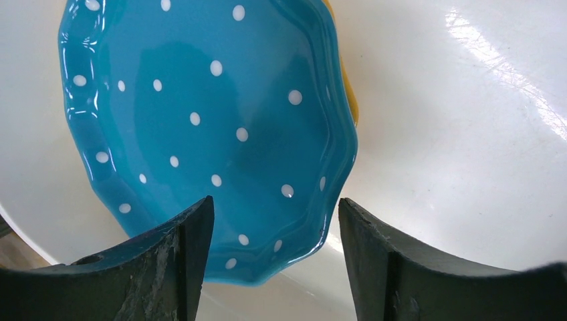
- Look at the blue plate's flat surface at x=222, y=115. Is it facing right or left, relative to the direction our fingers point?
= left
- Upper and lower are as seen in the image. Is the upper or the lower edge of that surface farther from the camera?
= lower
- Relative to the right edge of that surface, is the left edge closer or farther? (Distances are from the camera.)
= farther
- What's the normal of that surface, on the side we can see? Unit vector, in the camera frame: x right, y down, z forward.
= [-0.43, 0.29, -0.85]
